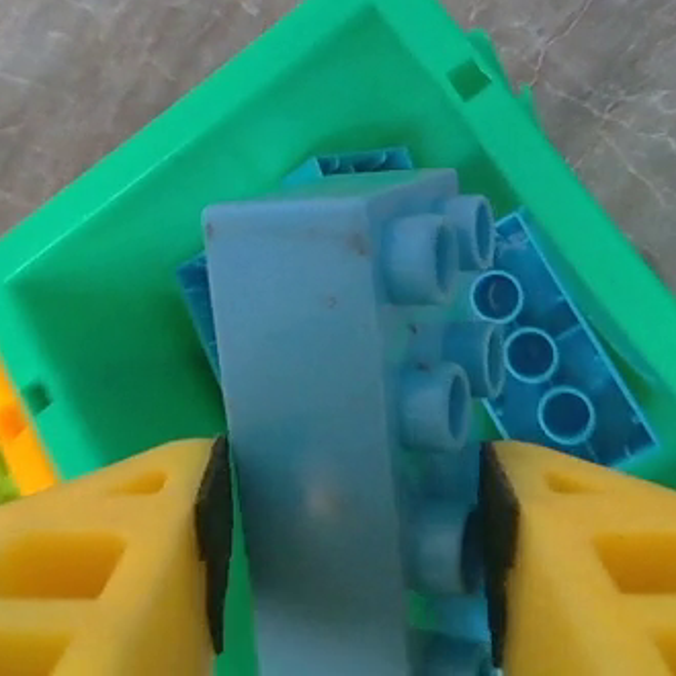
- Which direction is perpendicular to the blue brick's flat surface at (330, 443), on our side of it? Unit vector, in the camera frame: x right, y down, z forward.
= x=-0.28, y=0.33, z=-0.90
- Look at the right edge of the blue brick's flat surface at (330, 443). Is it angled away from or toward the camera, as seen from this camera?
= toward
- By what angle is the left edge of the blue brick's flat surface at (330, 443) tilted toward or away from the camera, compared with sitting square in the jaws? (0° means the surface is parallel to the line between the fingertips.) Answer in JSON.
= {"direction": "away", "degrees": 15}
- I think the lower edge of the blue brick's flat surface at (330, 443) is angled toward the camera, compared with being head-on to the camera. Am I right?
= no
